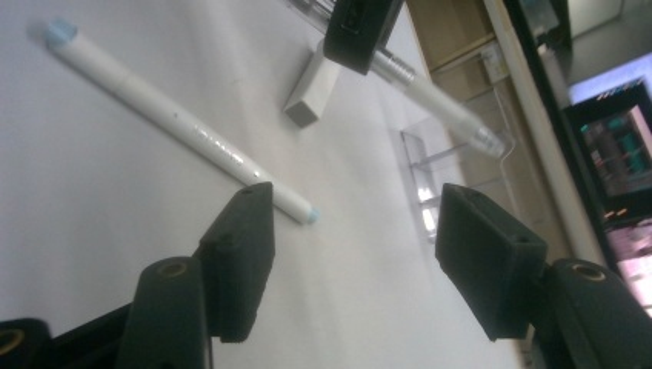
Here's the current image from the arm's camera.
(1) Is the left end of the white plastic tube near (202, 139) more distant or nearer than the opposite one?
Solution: Nearer.
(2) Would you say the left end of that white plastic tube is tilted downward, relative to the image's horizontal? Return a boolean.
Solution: False
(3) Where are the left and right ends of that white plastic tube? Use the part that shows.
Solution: (46, 29) and (316, 220)
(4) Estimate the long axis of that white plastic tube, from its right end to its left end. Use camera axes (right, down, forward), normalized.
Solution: x=-0.65, y=-0.53, z=-0.55
